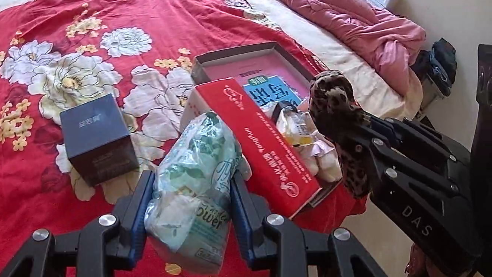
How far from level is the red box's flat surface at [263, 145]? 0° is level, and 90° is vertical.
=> 4°
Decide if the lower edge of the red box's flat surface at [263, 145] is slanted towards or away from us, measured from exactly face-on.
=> Towards
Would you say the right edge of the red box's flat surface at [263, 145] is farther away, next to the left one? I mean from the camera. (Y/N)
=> Y
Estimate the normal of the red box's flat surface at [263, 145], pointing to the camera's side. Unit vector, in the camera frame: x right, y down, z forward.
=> (0.40, -0.56, -0.73)
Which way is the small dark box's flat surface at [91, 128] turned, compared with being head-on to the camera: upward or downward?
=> Up
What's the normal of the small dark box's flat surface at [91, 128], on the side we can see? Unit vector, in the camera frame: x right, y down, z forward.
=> (0.23, -0.57, -0.79)
